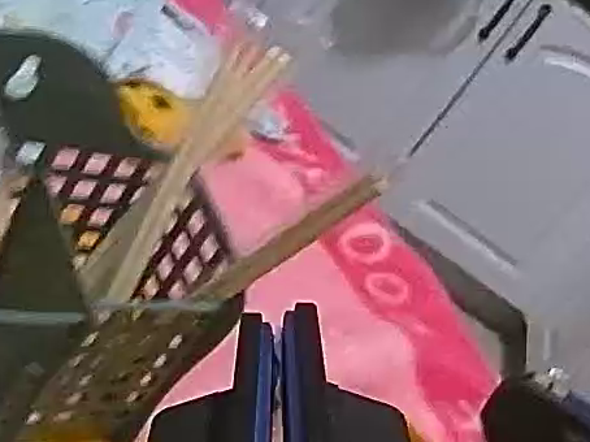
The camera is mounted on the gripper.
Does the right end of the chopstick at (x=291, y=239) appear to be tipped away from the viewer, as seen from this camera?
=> Nope.
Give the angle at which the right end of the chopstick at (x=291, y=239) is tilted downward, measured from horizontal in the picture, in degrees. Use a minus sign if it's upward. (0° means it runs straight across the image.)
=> -34
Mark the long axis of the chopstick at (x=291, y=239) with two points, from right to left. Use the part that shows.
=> (x=383, y=175) and (x=198, y=302)
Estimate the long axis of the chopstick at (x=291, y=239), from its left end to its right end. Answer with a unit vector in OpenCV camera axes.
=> x=0.70, y=-0.49, z=-0.52
